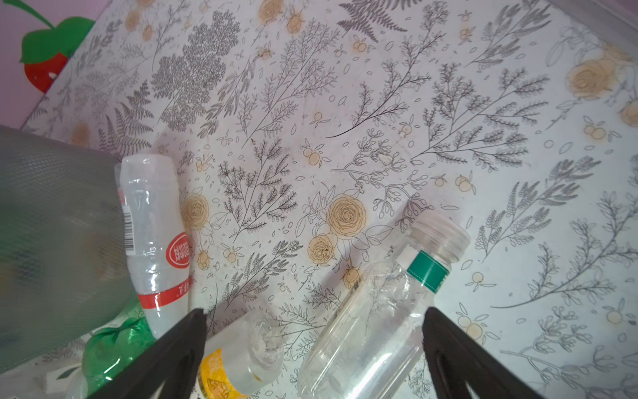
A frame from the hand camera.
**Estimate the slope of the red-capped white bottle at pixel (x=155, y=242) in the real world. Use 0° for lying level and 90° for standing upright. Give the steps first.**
Ends: upper (x=141, y=154); lower (x=169, y=334)
Axis, lower to upper (right, down, forward): (-0.14, -0.99, -0.05)
Up: (-0.25, -0.06, -0.97)
Result: 8°

